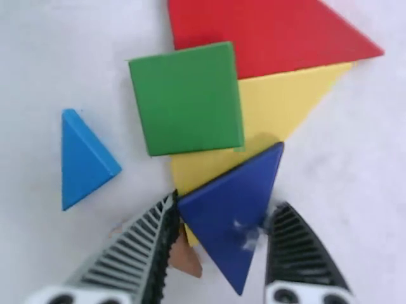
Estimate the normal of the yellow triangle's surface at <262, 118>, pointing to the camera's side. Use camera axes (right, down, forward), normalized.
x=-0.12, y=0.36, z=-0.93
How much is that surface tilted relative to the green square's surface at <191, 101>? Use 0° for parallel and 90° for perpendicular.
2°
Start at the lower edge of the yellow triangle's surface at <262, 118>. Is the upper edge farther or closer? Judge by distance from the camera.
closer
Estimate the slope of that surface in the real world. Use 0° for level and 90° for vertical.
4°
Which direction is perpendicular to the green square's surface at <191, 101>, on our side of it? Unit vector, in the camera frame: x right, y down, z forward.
x=-0.14, y=0.33, z=-0.93
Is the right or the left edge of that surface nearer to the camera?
the right edge
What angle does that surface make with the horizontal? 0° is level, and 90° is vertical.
2°
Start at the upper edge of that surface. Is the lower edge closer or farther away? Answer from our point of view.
farther away
